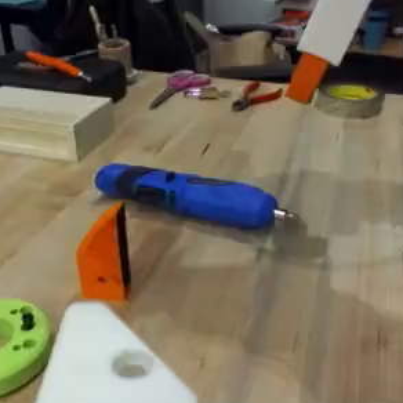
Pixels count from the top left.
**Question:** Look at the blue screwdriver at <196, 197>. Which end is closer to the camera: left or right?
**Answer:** The right end

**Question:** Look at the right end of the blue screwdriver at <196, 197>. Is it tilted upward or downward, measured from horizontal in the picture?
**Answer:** Downward

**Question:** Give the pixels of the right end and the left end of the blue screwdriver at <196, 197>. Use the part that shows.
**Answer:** <296, 218> and <95, 176>

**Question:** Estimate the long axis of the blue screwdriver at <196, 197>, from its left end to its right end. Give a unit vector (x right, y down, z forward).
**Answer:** x=0.91, y=0.19, z=-0.37

